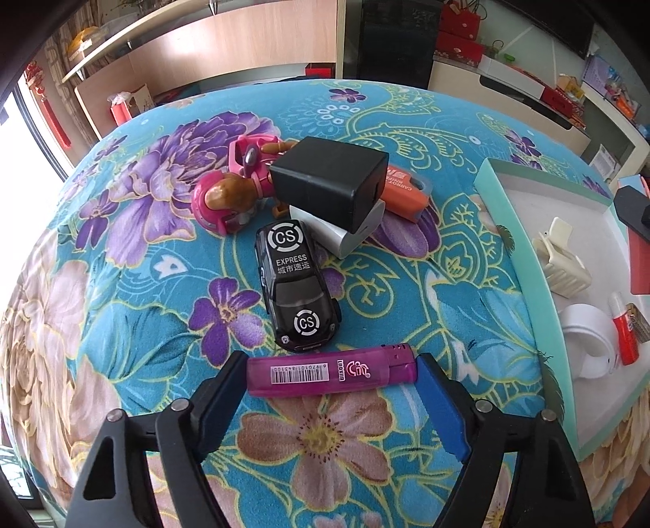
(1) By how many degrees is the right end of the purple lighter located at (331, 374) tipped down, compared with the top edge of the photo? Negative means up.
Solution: -6
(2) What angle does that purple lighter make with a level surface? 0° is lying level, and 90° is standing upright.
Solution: 0°
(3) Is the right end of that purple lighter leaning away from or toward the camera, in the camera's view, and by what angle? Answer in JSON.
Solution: {"direction": "away", "degrees": 3}
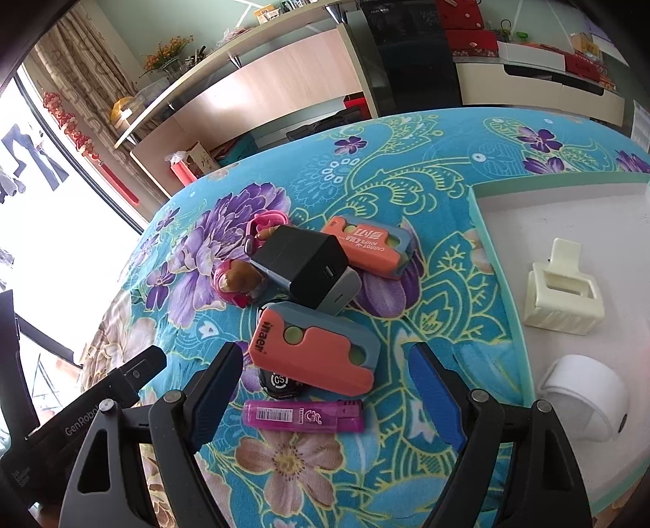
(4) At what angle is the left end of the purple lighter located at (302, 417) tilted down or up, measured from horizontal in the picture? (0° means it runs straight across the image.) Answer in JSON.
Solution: {"direction": "up", "degrees": 1}
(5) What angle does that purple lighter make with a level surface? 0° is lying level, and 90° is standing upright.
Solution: 1°
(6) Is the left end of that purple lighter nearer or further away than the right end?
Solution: further away
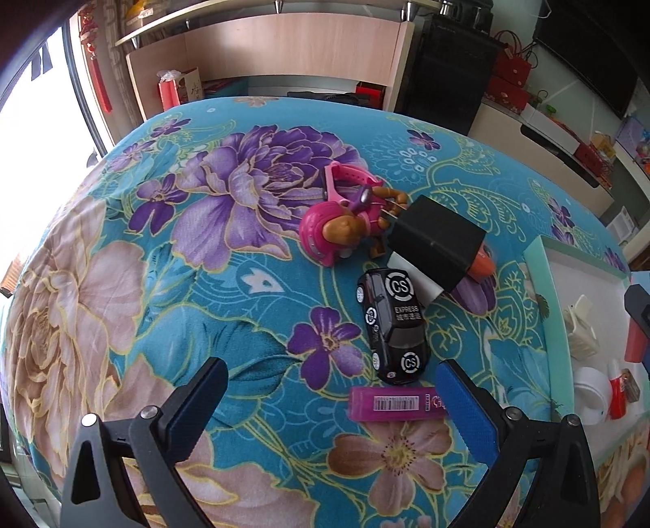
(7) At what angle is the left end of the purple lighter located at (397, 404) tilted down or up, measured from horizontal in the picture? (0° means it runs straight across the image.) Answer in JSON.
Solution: {"direction": "down", "degrees": 3}
